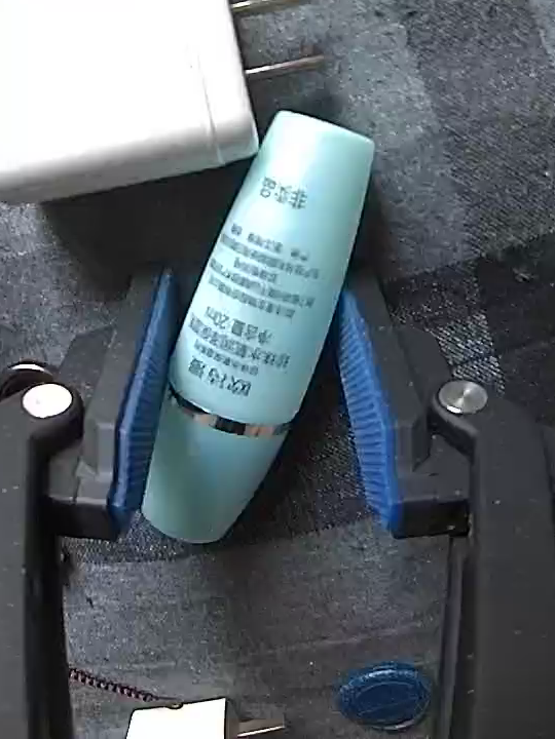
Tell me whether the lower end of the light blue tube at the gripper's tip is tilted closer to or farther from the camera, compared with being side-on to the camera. farther
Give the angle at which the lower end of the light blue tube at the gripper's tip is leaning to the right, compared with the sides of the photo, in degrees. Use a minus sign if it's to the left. -17
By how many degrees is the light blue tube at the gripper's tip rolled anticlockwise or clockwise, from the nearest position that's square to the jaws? 16 degrees clockwise
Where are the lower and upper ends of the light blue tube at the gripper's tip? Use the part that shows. 190,542 and 316,119
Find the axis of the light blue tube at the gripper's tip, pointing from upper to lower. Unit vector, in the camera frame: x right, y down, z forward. x=-0.27, y=0.91, z=0.31
